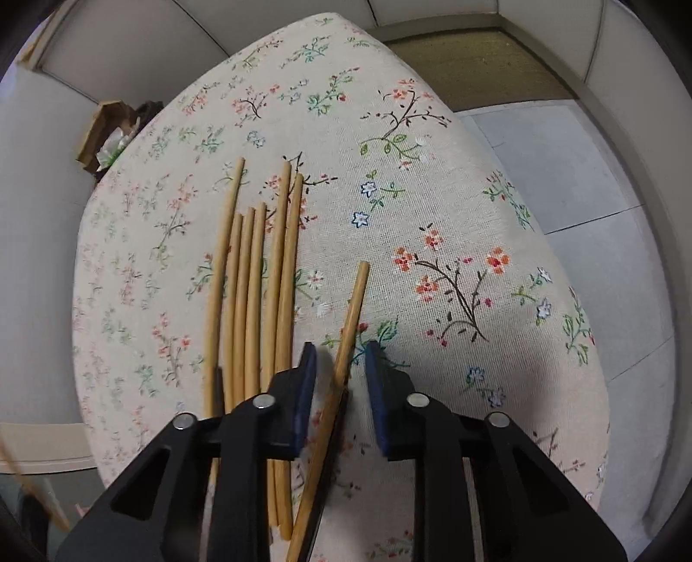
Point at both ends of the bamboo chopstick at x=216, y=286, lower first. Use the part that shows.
x=210, y=416 and x=242, y=157

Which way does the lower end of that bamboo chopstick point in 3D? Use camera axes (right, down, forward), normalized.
[-0.06, 0.98, -0.17]

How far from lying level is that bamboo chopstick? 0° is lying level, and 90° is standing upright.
1°

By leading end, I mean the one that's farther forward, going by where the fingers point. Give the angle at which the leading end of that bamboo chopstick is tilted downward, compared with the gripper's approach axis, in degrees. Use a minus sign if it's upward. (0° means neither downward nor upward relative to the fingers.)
-66

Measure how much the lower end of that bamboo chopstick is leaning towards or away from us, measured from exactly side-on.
8° towards us

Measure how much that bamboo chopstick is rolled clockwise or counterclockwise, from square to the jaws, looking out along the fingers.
4° clockwise

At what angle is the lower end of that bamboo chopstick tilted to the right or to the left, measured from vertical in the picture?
7° to the left

